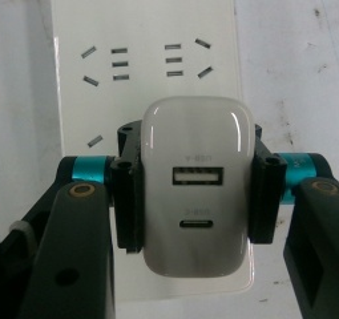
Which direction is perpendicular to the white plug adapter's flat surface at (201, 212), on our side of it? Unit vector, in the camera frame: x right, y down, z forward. x=0.00, y=0.17, z=-0.99
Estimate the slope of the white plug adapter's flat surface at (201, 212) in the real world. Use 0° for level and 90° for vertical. 11°
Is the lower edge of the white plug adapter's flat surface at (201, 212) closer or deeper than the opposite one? deeper
